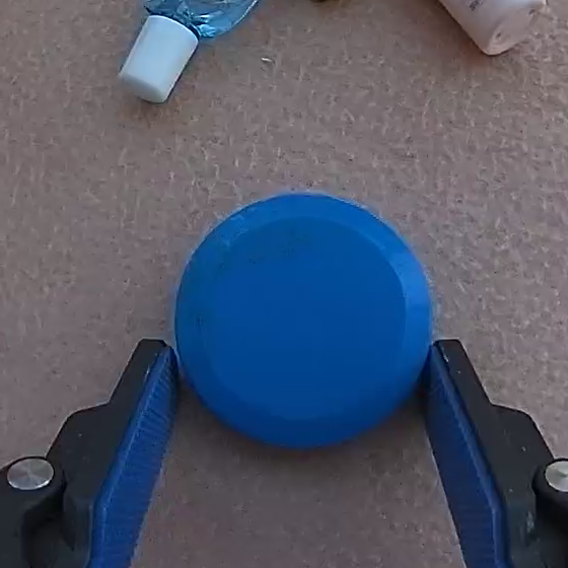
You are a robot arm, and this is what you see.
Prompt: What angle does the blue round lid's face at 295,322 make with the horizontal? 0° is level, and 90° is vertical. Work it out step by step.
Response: Normal (right, down, forward): (-0.03, -0.07, -1.00)
Up: (-0.06, -0.19, -0.98)
Result: 7 degrees

